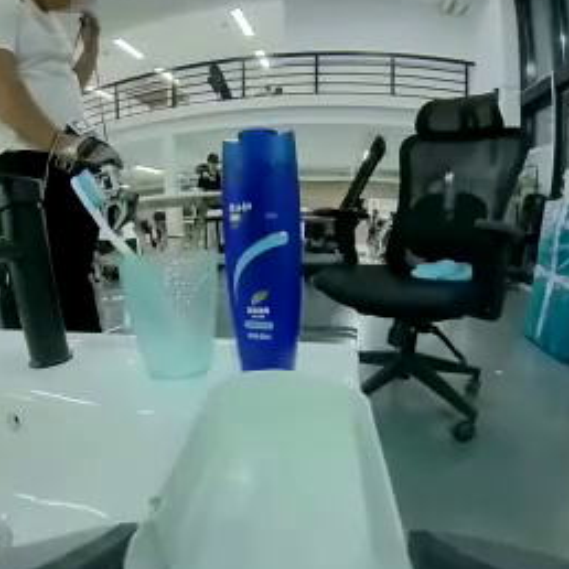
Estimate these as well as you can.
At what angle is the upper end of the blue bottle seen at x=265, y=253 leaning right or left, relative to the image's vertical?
1° left
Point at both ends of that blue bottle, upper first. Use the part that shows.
x=263, y=128 and x=267, y=370
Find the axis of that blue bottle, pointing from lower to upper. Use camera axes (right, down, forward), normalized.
x=0.00, y=-0.99, z=-0.17
